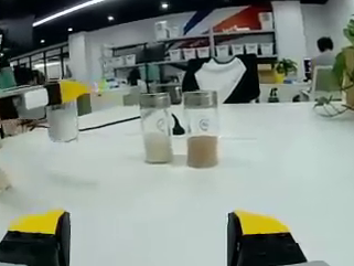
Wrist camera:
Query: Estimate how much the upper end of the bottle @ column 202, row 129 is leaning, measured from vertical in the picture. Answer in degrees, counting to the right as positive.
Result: -4
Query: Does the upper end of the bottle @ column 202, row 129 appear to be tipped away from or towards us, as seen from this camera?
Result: towards
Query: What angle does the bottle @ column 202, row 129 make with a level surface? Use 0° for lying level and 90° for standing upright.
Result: 88°
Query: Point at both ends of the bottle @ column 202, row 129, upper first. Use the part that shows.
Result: column 199, row 91 and column 204, row 167
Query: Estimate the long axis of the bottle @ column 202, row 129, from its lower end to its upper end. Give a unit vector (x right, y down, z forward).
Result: (-0.08, -0.97, -0.23)
